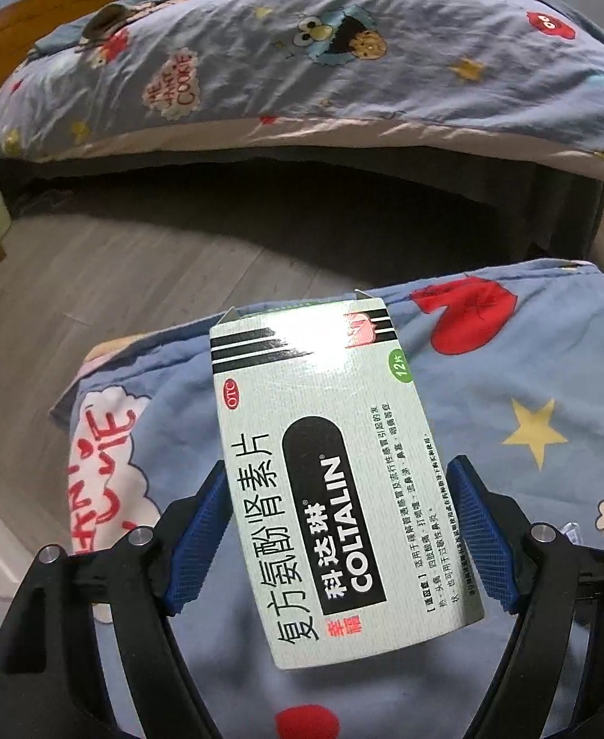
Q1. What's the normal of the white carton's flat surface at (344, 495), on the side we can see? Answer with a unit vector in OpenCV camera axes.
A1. x=-0.03, y=-0.42, z=-0.91

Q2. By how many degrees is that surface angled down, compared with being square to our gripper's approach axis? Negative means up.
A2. -40

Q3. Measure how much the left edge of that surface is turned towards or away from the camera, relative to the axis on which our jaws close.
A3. Towards by 4°.

